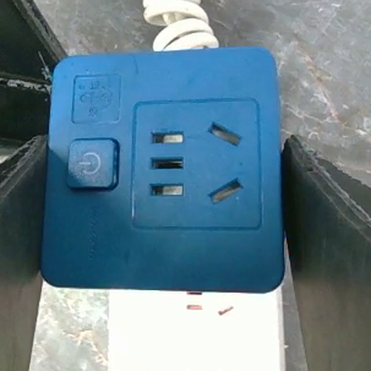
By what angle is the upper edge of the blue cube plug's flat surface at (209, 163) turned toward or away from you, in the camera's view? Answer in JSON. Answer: {"direction": "away", "degrees": 4}
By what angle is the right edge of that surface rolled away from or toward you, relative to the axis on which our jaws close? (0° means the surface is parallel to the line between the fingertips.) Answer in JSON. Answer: {"direction": "toward", "degrees": 8}
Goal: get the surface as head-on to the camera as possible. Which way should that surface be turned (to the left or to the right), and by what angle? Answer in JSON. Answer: {"turn": "right", "degrees": 4}
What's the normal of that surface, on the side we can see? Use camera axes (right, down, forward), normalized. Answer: (-0.12, -0.03, -0.99)
